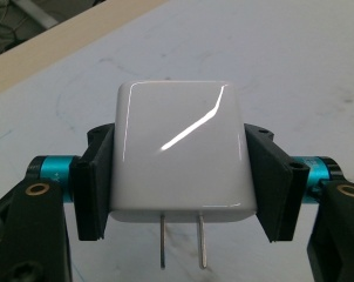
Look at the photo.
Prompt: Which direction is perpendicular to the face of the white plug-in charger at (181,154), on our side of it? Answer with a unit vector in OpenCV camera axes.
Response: (0.06, -0.37, -0.93)

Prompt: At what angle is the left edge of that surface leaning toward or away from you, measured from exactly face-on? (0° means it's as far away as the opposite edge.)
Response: toward by 5°

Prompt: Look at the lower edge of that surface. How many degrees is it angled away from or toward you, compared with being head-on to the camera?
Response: toward by 19°

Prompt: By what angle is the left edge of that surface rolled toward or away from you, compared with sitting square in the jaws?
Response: away by 1°

